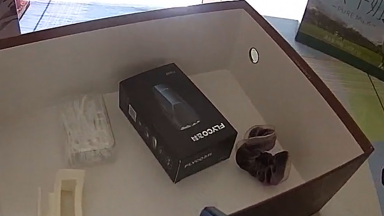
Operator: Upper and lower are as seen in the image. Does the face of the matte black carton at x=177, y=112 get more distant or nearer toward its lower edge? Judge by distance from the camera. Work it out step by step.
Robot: Normal (right, down, forward): x=0.18, y=-0.66, z=-0.73
Result: Nearer
